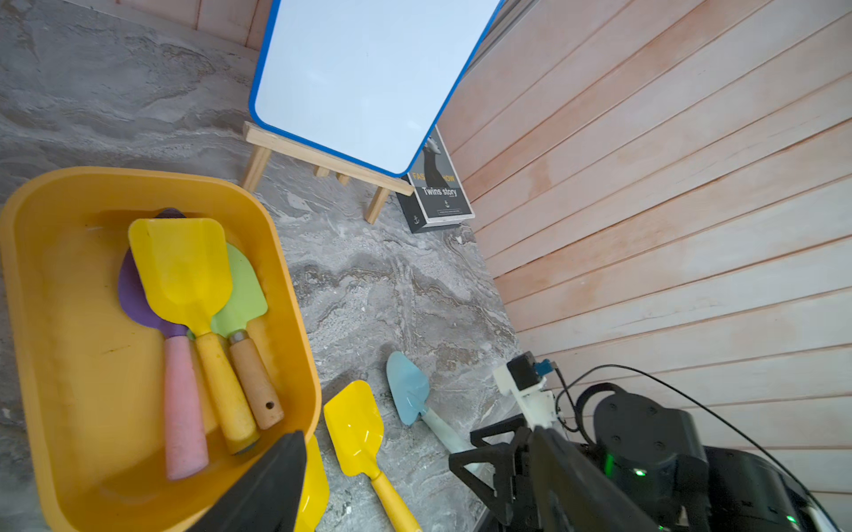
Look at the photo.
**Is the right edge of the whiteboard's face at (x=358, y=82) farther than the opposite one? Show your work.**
Normal (right, down, forward): x=0.47, y=0.72, z=-0.52
Result: Yes.

